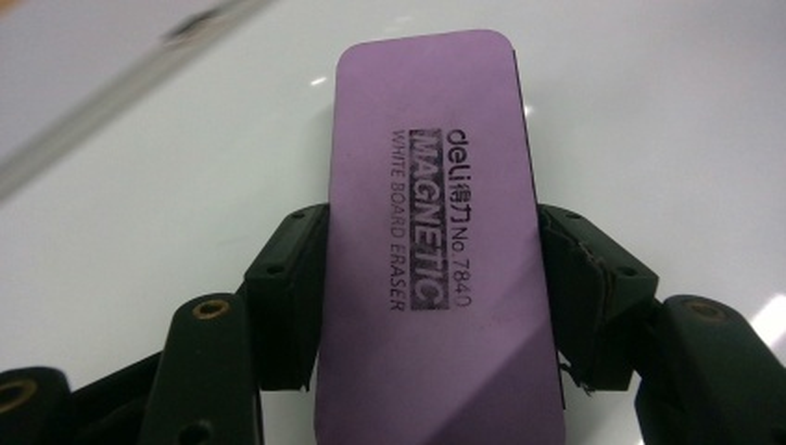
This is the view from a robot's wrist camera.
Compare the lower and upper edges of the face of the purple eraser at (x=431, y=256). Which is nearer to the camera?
Lower.
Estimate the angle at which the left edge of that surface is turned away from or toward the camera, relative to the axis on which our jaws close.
8° away.
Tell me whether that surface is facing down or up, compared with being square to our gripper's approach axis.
Up.
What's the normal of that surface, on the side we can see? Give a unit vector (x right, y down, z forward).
[-0.14, -0.36, -0.92]
